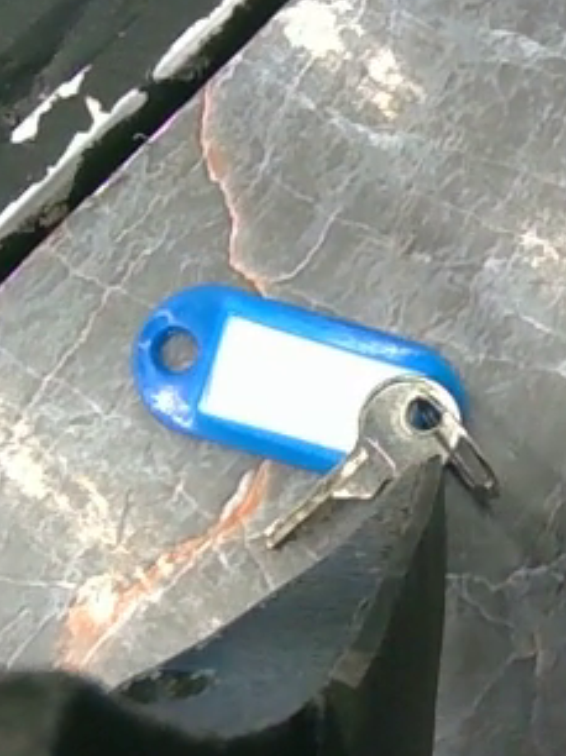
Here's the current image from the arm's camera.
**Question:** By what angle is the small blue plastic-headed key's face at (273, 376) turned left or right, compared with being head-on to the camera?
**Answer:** left by 9°

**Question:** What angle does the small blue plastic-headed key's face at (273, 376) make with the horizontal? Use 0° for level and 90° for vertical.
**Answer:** 1°

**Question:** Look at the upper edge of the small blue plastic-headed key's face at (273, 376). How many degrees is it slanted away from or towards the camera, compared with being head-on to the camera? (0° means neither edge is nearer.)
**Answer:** away by 5°

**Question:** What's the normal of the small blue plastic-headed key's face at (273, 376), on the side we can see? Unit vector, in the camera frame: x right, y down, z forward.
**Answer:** [-0.14, -0.09, -0.99]

